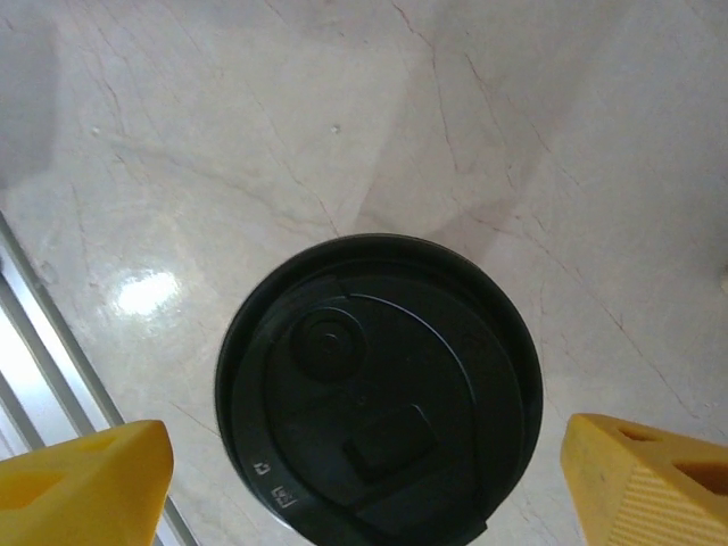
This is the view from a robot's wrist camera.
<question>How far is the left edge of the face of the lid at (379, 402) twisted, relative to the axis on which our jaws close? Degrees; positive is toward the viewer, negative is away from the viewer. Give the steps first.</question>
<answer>Normal (right, down, forward): (-0.05, 0.06, -1.00)
Line between the fingertips: (1.00, -0.01, 0.00)
Result: -3</answer>
